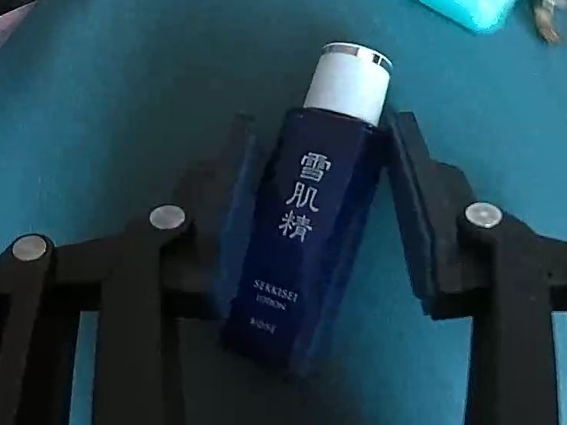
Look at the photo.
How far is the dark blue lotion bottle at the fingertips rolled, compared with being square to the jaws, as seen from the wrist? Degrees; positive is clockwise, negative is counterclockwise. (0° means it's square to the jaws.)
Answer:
20
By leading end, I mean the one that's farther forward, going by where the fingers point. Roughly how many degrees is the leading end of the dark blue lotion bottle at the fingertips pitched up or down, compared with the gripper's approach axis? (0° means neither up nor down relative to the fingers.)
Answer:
48 degrees up
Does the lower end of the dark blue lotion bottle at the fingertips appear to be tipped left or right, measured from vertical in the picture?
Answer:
left
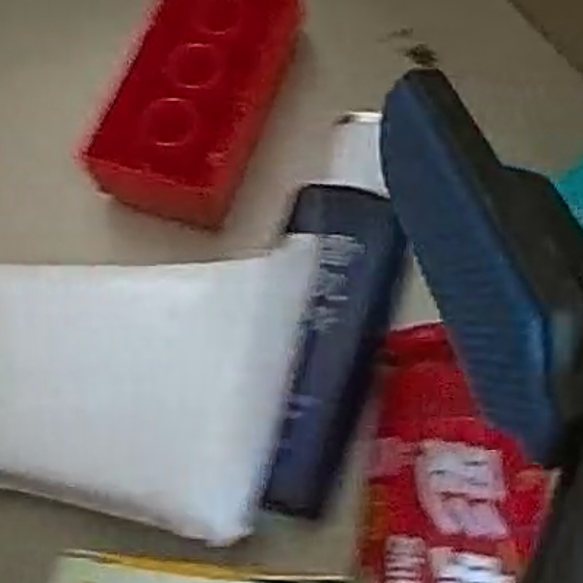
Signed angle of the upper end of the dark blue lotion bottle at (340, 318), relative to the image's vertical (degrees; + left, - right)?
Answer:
-10
